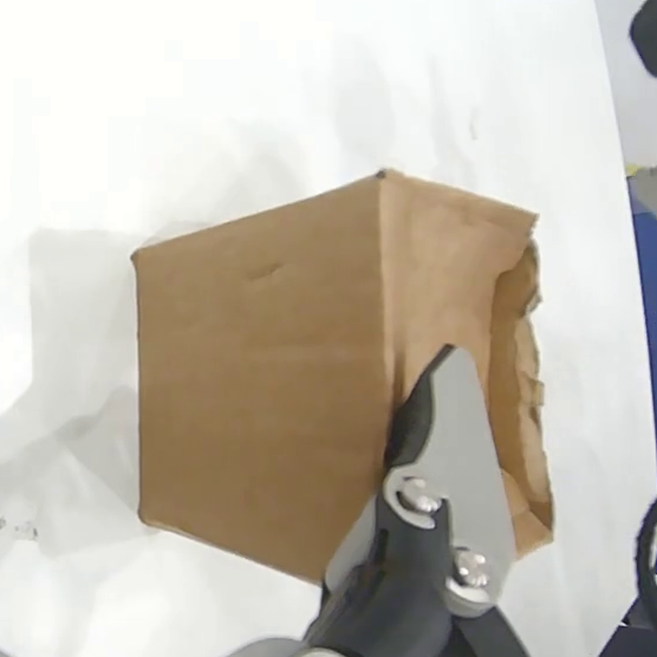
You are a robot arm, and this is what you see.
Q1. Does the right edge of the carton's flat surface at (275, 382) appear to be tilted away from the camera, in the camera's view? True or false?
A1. false

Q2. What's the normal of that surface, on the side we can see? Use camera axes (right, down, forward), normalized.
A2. [-0.57, 0.02, -0.82]

